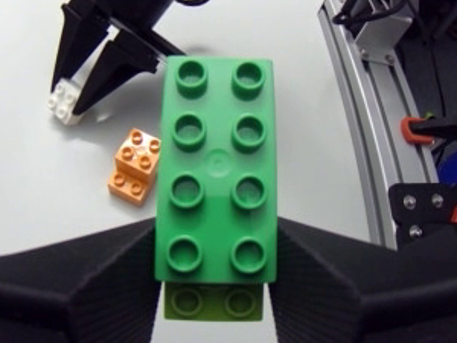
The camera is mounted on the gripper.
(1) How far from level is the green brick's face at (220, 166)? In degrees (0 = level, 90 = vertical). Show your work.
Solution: Normal (right, down, forward): (0.05, -0.24, -0.97)
Up: (0.21, -0.39, -0.90)
Result: 13 deg
